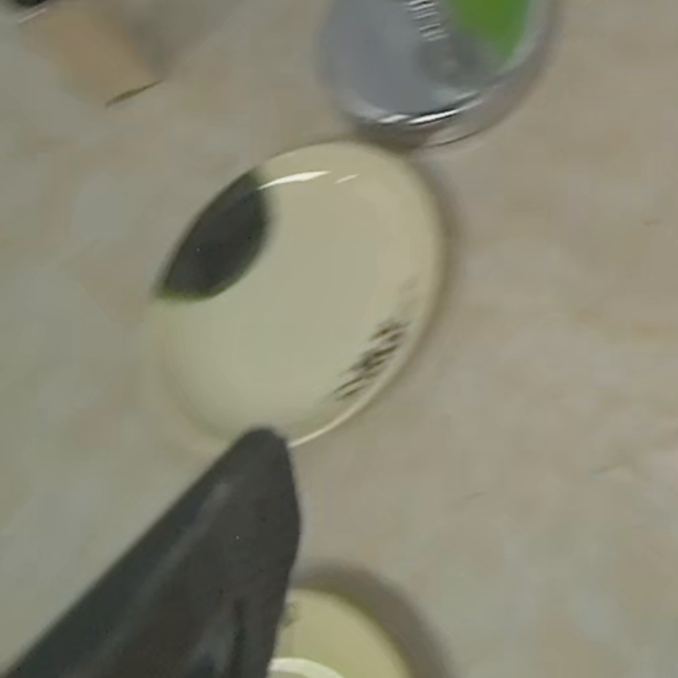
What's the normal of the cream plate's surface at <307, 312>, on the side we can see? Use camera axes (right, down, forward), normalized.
(-0.40, -0.30, -0.87)
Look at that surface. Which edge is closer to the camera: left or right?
right
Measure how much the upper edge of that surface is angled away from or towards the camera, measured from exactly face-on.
away by 21 deg
